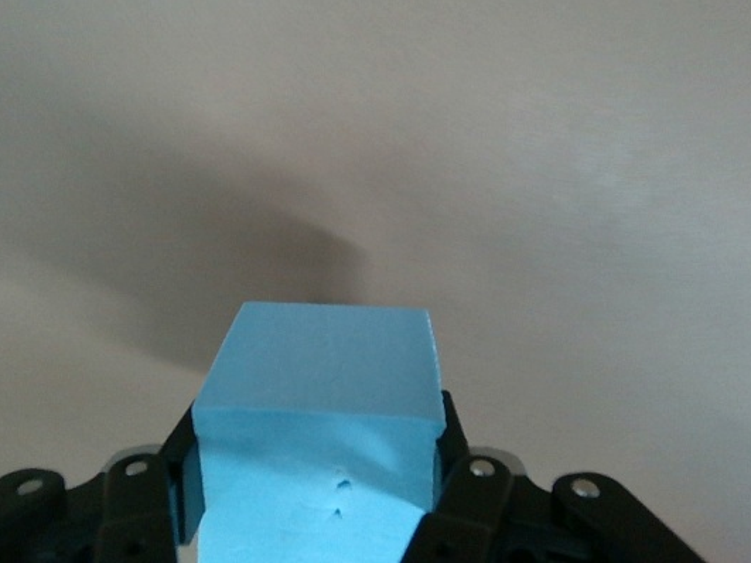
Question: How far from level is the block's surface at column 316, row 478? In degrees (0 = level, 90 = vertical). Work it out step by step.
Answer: Normal (right, down, forward): [0.00, 0.36, -0.93]
Up: [0.08, 0.40, -0.91]
Result: 5 degrees.

